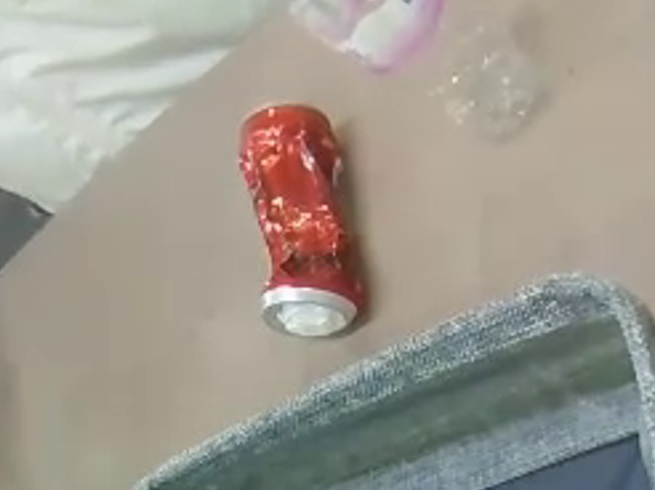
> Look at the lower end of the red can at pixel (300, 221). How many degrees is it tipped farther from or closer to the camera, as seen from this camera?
33° closer to the camera
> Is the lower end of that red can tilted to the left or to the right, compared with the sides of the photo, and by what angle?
13° to the right
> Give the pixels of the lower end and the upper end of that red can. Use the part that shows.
(326, 337) and (272, 106)
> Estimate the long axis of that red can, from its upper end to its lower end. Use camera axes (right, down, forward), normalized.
x=0.18, y=0.84, z=-0.51
